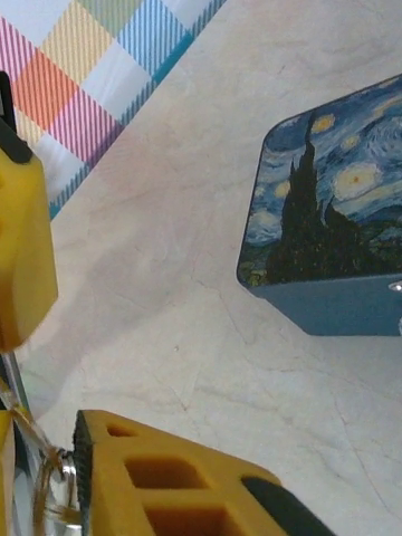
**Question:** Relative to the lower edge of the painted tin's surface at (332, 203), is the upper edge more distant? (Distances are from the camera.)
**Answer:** yes

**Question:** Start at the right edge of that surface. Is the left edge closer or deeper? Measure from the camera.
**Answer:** deeper

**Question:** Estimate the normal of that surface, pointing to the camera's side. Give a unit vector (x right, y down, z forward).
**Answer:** x=-0.57, y=-0.48, z=-0.67

